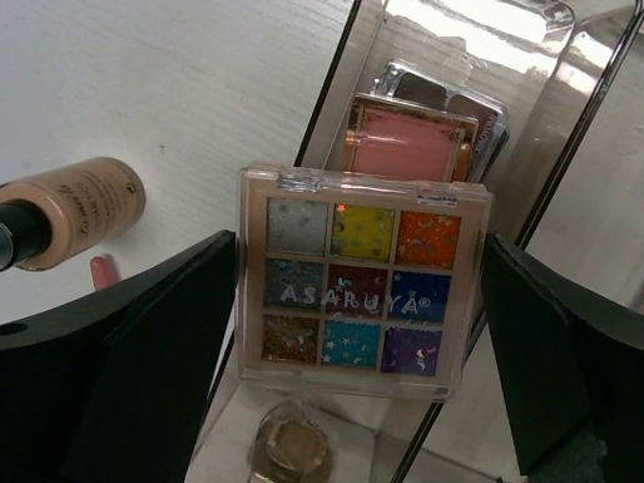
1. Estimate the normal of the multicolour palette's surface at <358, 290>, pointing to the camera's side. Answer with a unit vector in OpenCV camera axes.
[-0.09, 0.32, -0.94]
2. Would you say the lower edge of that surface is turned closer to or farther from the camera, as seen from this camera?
Farther from the camera.
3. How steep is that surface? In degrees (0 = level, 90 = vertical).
7 degrees.
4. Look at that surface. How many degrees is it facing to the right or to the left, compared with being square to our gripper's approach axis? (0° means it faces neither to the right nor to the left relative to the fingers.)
To the right by 2 degrees.
